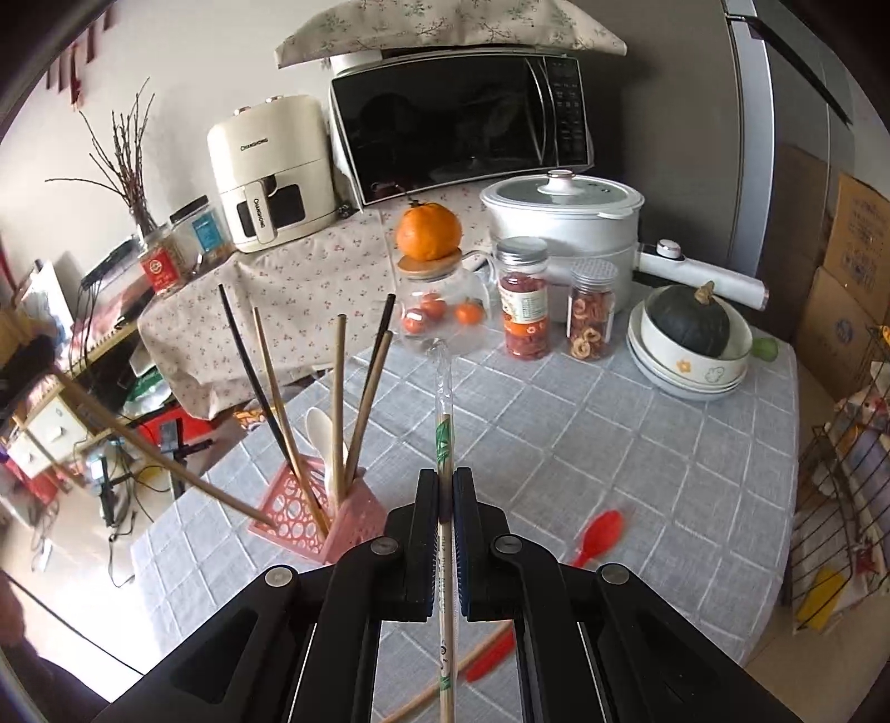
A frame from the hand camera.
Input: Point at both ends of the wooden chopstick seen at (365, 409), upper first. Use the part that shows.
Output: (388, 330) and (345, 488)
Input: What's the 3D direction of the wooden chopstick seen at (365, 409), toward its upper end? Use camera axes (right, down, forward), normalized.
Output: [0.34, -0.81, -0.47]
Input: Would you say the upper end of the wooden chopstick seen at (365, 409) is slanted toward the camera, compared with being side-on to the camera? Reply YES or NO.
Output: YES
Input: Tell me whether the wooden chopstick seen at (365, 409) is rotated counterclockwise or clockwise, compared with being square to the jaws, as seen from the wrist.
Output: Clockwise.
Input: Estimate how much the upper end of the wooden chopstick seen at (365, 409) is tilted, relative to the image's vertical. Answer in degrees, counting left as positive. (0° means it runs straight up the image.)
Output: -15
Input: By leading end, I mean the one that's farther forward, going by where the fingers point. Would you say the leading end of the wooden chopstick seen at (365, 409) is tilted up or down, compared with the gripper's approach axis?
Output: Down.
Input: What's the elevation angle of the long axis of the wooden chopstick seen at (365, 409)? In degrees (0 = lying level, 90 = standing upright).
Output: 58°.
